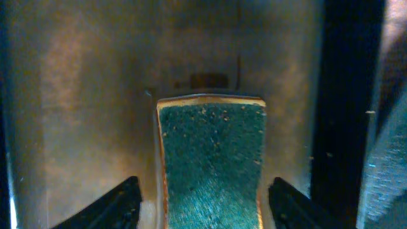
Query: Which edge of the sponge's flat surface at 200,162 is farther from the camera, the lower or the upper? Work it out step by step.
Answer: Normal (right, down, forward): x=0.04, y=0.11, z=-0.99
Result: Lower
